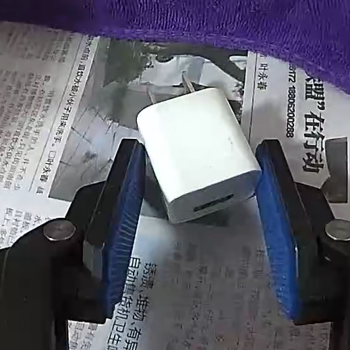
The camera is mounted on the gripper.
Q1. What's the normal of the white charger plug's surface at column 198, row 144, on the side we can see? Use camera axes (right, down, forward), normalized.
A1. [-0.10, -0.37, -0.92]

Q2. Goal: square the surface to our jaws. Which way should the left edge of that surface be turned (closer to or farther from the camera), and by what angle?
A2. turn it 3° closer to the camera

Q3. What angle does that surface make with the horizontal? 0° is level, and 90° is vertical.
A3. 4°

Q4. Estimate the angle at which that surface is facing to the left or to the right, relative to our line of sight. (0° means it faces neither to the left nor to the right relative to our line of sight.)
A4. 3° left

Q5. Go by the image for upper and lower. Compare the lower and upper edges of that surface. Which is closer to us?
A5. lower

